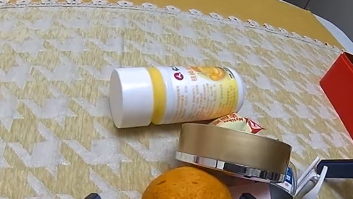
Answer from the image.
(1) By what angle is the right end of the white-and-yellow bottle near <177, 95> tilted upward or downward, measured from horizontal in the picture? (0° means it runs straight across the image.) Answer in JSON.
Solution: {"direction": "up", "degrees": 5}
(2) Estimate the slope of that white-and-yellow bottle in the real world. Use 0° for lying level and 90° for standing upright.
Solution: 2 deg
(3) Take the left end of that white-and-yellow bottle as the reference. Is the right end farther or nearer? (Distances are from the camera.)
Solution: Farther
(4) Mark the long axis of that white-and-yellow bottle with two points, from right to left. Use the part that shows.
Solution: <244, 89> and <109, 102>
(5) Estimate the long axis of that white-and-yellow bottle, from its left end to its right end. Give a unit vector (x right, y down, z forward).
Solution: [0.90, -0.09, 0.43]
